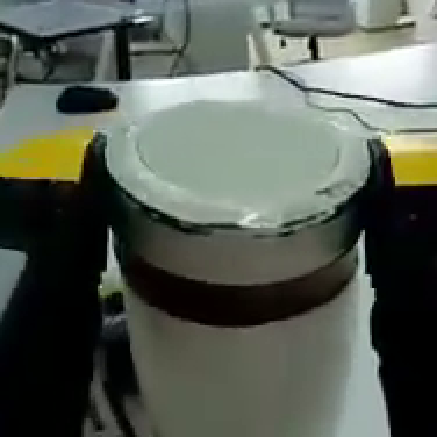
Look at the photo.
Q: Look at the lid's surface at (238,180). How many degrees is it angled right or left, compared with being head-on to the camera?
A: right by 3 degrees
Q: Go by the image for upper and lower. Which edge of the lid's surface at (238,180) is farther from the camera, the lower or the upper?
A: upper
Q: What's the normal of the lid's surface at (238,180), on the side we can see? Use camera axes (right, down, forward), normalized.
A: [0.01, -0.65, -0.76]
